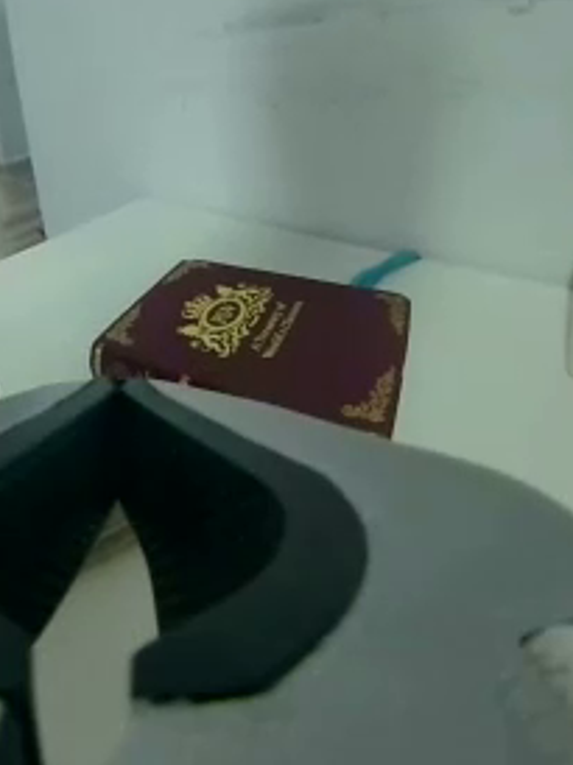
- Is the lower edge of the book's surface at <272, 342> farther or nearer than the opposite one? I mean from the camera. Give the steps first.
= Normal (right, down, forward): (0.03, -0.71, -0.71)
Result: Nearer.
